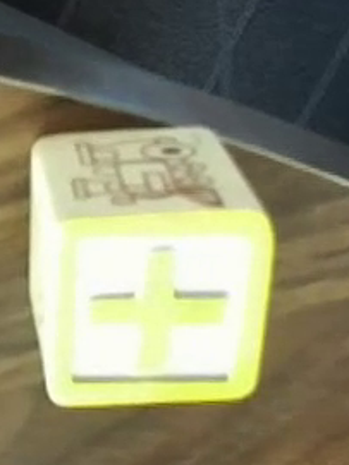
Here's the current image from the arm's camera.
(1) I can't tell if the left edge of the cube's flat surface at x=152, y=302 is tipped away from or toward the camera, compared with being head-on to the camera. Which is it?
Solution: Toward.
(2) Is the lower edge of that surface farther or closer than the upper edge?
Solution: Farther.
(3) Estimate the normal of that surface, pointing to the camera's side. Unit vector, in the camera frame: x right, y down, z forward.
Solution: (0.17, 0.45, -0.88)
